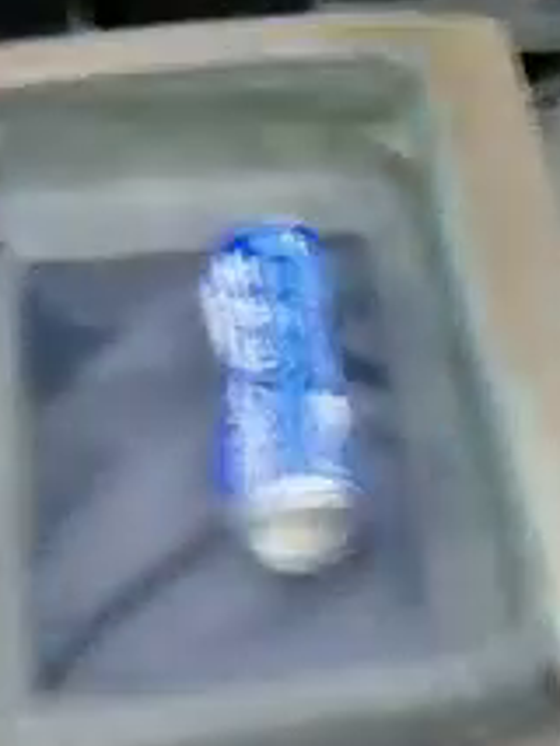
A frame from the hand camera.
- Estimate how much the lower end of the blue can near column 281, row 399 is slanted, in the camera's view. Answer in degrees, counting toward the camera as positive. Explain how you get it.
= Ends: lower column 310, row 571; upper column 258, row 225
Axis, upper to lower (right, down, forward): (0.12, 0.81, -0.57)
Result: 34
